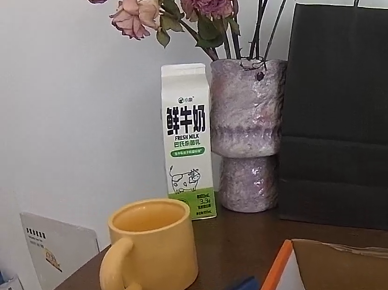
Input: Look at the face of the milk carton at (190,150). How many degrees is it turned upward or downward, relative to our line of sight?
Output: down by 10 degrees
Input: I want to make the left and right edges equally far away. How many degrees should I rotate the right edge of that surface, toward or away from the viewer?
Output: turn it toward the viewer by 7 degrees
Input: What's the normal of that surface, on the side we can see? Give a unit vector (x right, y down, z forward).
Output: (0.13, 0.16, -0.98)
